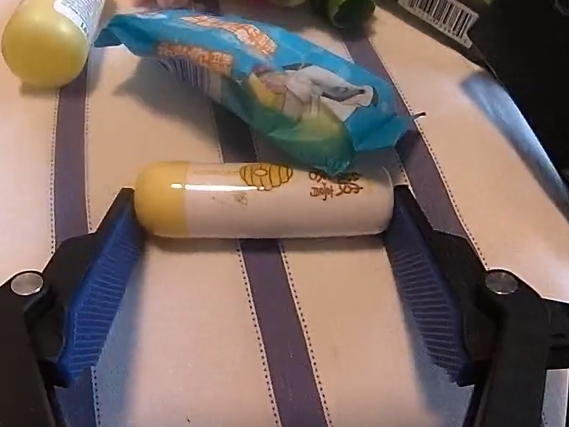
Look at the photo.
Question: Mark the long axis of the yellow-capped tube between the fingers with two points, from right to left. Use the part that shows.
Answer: x=392, y=206 and x=134, y=194

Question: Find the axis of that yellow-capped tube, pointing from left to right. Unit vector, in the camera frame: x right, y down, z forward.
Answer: (1.00, 0.04, 0.07)

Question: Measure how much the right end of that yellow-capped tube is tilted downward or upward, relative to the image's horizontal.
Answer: Down by 3°.

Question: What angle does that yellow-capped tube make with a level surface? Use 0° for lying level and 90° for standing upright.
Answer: 0°.

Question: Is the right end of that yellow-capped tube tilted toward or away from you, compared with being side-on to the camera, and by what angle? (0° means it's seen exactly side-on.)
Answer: Away by 1°.

